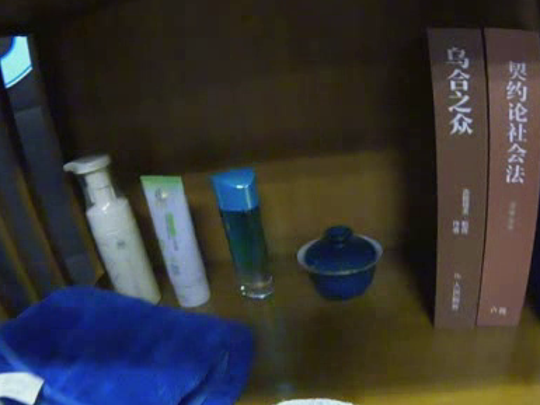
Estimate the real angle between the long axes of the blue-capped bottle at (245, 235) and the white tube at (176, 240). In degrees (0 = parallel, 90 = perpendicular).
10 degrees
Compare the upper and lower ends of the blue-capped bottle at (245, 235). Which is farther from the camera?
lower
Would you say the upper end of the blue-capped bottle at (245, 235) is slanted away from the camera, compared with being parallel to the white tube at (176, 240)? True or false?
false
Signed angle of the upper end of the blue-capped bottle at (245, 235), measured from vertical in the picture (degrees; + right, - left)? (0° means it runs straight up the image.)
-11
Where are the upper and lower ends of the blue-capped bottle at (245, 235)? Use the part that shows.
(232, 169) and (258, 300)
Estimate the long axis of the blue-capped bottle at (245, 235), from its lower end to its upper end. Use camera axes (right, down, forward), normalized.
(-0.13, -0.94, -0.32)
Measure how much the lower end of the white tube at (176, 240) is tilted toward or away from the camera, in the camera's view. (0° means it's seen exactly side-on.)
away by 12 degrees
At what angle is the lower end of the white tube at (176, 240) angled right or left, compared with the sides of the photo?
right by 16 degrees
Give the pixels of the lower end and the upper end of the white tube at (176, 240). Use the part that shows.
(196, 307) and (159, 172)
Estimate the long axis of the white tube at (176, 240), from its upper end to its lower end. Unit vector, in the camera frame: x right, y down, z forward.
(0.17, 0.97, 0.16)
